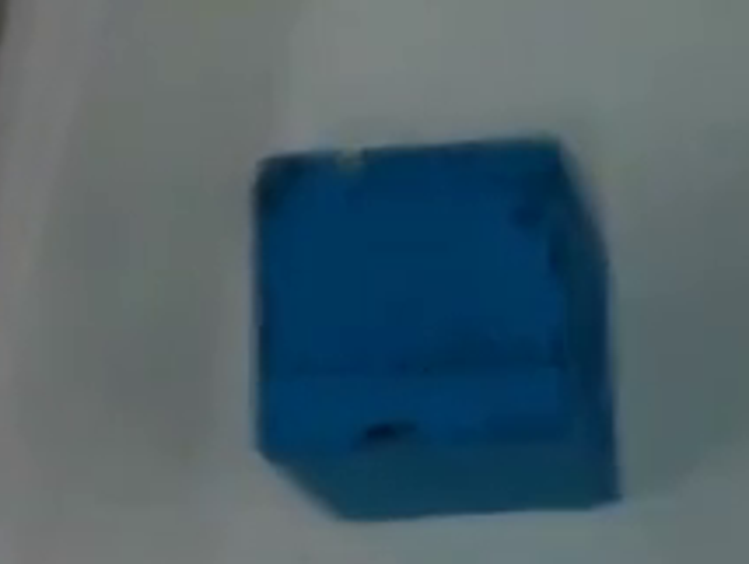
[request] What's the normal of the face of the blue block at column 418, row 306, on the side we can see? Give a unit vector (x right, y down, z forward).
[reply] (-0.23, -0.35, -0.91)
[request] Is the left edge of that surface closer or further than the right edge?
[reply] Further
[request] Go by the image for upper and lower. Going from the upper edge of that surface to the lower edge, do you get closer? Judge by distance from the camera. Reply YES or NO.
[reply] YES
